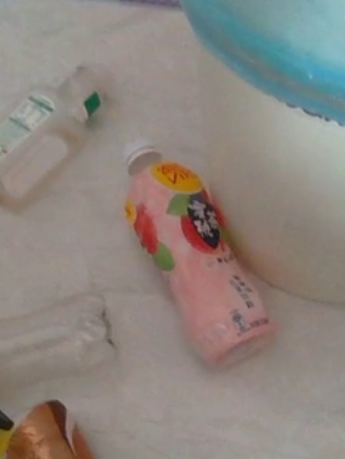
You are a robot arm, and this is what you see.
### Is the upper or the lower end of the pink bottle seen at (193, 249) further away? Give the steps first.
Ends: upper (139, 140); lower (246, 357)
Axis, lower to upper (right, down, forward): (-0.39, -0.80, 0.46)
Result: upper

